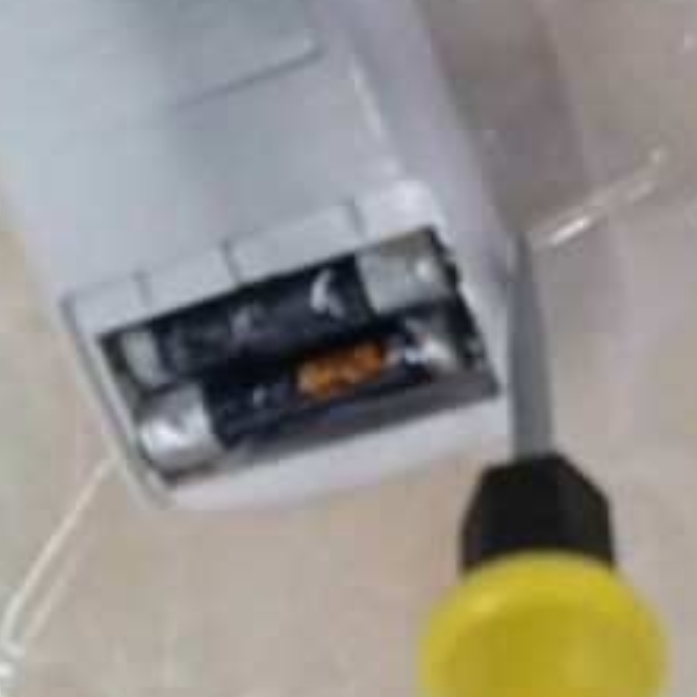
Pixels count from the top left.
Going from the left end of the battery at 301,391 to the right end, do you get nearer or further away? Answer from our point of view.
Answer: nearer
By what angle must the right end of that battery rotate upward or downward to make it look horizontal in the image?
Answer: turn it down by 18°
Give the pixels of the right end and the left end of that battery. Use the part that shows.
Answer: 463,338 and 138,442
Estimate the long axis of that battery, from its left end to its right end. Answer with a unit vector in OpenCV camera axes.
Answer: [0.90, -0.29, -0.33]
